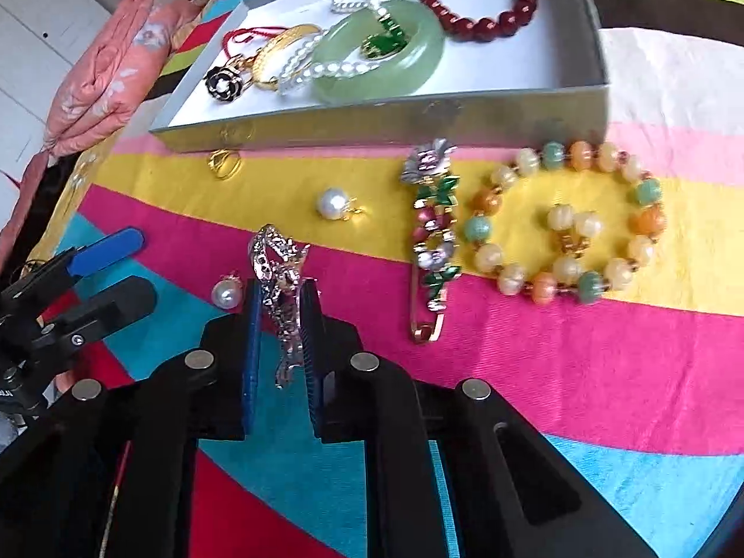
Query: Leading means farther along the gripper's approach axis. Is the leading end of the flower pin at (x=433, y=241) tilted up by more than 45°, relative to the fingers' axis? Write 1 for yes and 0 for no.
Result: 1
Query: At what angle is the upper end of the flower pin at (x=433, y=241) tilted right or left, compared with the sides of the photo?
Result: 1° right
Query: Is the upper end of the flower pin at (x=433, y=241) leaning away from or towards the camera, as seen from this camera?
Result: away
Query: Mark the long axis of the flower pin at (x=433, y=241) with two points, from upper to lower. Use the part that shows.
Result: (x=430, y=139) and (x=427, y=344)
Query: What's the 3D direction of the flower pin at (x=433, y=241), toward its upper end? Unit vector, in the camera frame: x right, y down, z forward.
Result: [0.06, -0.99, 0.11]
